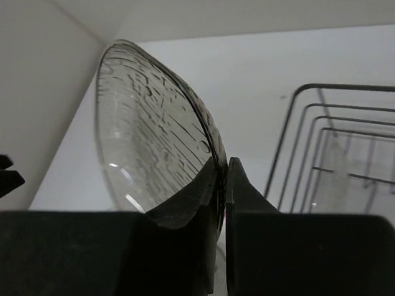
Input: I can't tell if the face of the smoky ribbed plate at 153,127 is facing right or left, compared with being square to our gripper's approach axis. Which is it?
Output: Left.
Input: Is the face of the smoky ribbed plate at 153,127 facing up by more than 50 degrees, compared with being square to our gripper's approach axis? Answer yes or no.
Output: No.
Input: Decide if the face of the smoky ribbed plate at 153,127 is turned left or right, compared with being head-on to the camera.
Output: Left.
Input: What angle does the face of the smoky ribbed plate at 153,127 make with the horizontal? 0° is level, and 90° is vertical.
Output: 36 degrees.
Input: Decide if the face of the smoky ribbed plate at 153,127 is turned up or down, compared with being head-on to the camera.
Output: Down.
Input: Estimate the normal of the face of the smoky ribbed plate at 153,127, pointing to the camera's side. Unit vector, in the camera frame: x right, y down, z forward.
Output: x=-0.52, y=0.27, z=-0.81
